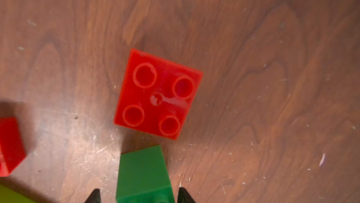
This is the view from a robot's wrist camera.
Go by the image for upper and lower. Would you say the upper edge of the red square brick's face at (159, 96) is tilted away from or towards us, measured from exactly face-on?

Towards.

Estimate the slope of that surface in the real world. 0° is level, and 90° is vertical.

1°.

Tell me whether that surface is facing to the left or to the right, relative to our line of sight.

Right.

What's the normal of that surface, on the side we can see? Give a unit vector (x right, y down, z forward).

x=0.30, y=0.32, z=-0.90

